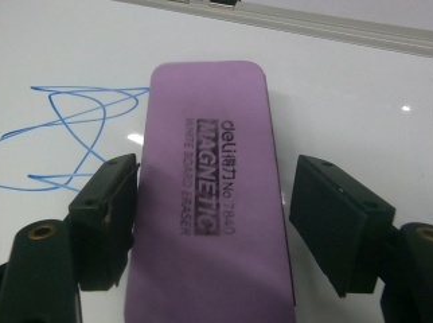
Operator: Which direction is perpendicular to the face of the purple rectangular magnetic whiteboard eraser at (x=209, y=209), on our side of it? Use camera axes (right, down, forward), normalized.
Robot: (0.00, -0.40, -0.92)
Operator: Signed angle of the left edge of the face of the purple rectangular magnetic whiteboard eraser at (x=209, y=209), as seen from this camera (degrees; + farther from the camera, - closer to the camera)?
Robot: 1
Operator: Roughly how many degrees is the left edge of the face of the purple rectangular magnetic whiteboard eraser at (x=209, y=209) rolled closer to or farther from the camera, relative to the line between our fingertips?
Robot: 6 degrees farther
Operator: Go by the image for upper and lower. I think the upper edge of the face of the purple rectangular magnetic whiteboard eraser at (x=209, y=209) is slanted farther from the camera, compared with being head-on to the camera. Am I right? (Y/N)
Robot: Y
